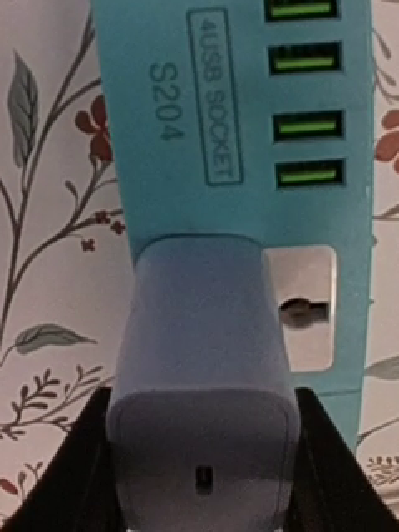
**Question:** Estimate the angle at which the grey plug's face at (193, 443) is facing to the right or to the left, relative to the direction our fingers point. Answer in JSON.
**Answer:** {"direction": "left", "degrees": 2}

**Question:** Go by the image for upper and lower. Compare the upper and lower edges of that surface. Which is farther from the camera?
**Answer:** the lower edge

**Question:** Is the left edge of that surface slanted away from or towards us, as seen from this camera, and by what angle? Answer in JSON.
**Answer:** {"direction": "away", "degrees": 4}

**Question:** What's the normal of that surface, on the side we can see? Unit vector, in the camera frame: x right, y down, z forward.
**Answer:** x=-0.04, y=0.47, z=-0.88

